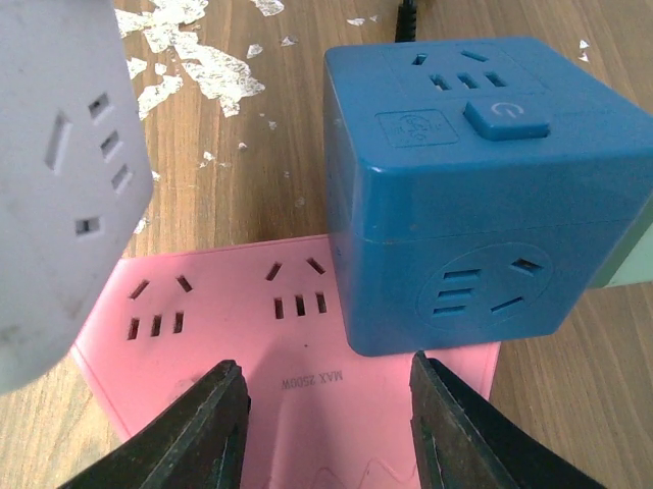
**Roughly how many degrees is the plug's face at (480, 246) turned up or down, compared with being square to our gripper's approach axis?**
down by 19°

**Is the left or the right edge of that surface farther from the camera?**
right

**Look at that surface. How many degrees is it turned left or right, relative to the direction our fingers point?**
right by 5°

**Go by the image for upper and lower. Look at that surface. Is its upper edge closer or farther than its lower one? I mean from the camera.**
closer

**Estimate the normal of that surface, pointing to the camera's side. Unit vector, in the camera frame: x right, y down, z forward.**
(0.09, 0.70, -0.71)

